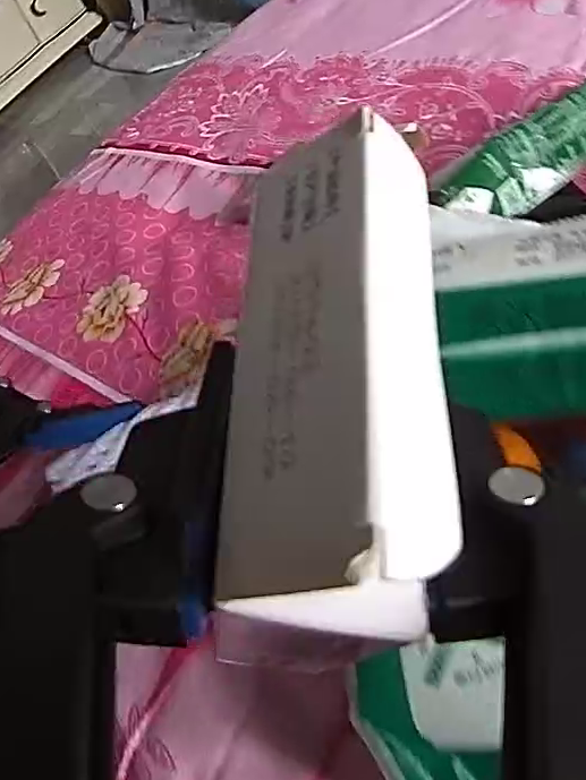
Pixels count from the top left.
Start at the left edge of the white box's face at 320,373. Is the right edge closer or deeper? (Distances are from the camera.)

Closer

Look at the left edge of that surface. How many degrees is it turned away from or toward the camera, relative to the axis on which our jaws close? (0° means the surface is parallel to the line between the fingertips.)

Away by 41°

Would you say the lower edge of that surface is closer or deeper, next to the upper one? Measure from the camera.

Closer

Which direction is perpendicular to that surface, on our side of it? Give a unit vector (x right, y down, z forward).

[-0.66, -0.37, -0.66]

